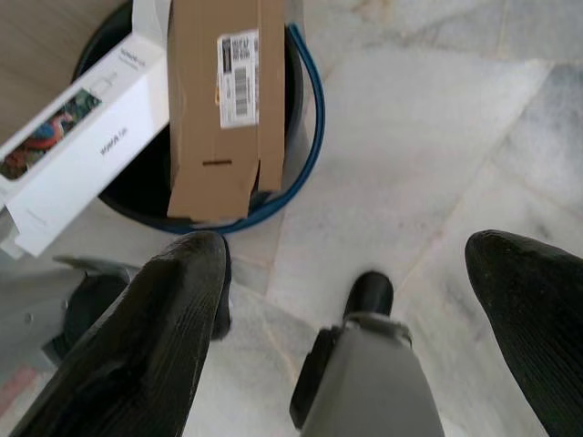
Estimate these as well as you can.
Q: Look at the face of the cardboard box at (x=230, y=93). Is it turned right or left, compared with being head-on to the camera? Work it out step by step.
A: Normal (right, down, forward): x=-0.22, y=0.03, z=-0.97
Result: left
